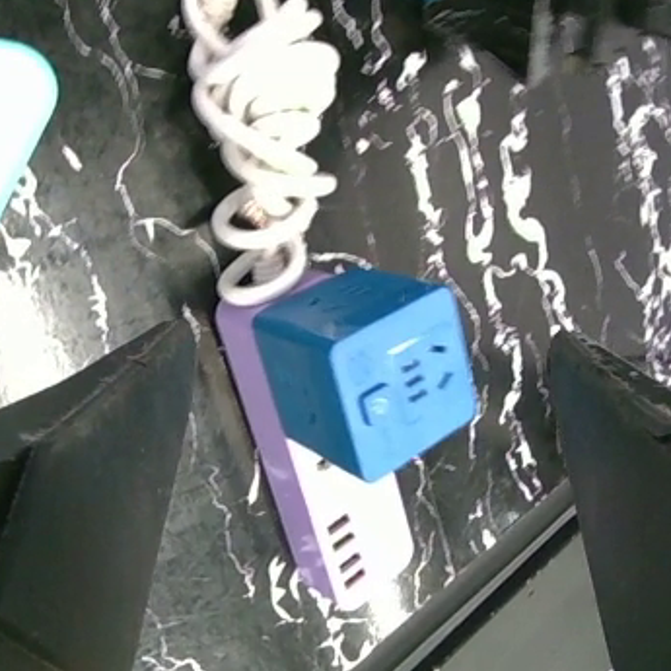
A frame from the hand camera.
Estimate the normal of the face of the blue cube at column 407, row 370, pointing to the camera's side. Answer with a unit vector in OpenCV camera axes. x=0.55, y=0.19, z=-0.82
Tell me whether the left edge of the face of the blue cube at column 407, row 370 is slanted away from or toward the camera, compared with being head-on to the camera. toward
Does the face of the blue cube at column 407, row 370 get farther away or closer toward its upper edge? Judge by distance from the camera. closer
